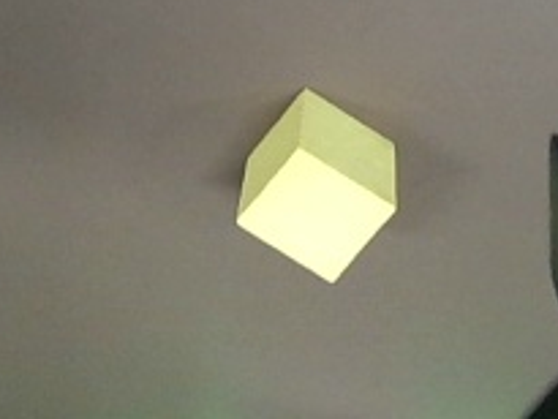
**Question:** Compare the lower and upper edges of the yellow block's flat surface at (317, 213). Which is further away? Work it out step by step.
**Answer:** Normal (right, down, forward): [-0.07, 0.59, -0.80]
Result: the lower edge

